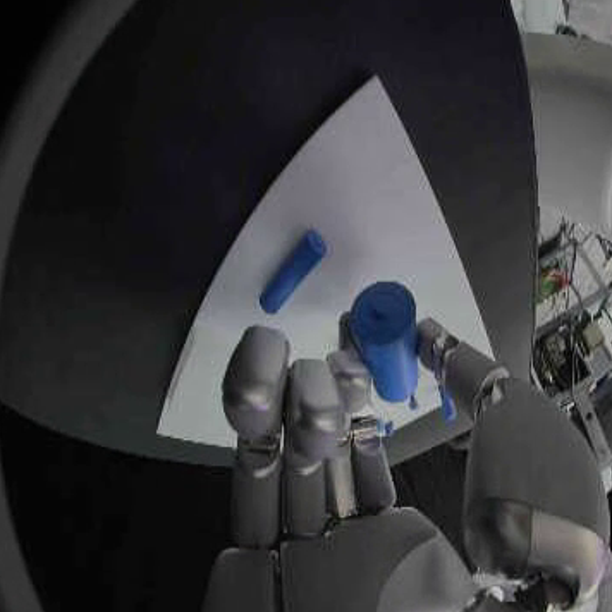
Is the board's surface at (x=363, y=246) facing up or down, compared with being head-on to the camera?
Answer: Down.
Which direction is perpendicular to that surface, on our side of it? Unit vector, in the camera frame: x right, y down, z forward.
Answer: [0.02, 0.73, -0.68]
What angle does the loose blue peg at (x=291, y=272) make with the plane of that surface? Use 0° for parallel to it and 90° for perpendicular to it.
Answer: 1°.
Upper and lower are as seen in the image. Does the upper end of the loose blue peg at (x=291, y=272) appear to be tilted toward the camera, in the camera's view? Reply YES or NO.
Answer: YES
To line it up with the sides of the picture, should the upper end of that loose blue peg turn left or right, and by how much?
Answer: Turn it left by 39°.
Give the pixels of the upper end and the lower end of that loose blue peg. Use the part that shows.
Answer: (x=321, y=237) and (x=263, y=309)
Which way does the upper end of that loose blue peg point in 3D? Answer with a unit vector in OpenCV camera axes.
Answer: [0.63, -0.55, -0.55]
